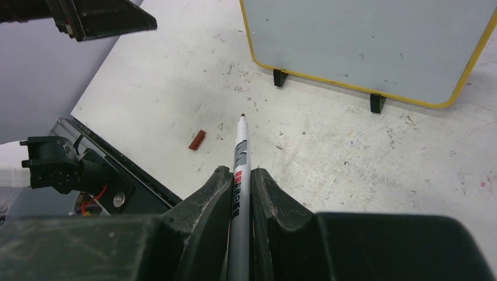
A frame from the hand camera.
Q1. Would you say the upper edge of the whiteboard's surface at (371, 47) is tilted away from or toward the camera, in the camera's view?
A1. Toward.

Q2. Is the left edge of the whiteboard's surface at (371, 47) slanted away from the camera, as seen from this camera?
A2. Yes.

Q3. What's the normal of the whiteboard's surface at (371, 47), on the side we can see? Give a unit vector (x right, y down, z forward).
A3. [-0.57, 0.69, -0.44]

